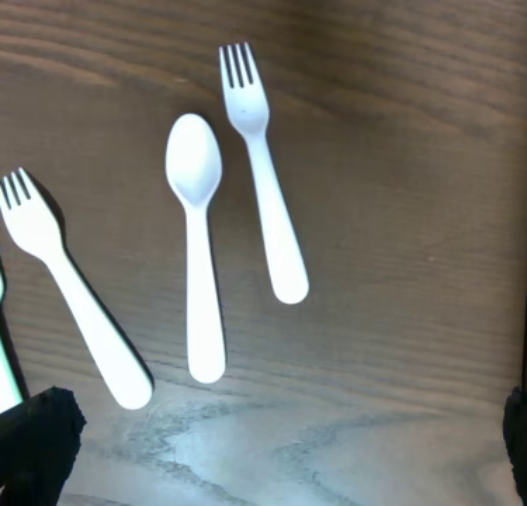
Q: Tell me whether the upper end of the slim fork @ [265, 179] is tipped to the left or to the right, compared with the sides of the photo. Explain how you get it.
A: Ends: upper [232, 44]; lower [295, 303]
Result: to the left
